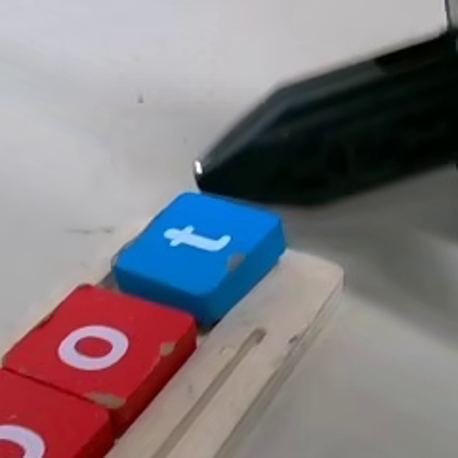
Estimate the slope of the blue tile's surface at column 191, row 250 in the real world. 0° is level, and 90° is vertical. 6°
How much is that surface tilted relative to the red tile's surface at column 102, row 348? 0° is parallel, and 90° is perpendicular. 5°
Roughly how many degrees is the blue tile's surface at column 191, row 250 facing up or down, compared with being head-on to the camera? up by 52°
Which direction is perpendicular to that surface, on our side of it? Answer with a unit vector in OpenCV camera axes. [-0.05, -0.80, -0.60]
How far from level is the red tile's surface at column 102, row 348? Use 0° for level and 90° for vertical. 3°
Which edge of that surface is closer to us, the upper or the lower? lower
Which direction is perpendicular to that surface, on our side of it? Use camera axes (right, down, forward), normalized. [0.01, -0.83, -0.56]
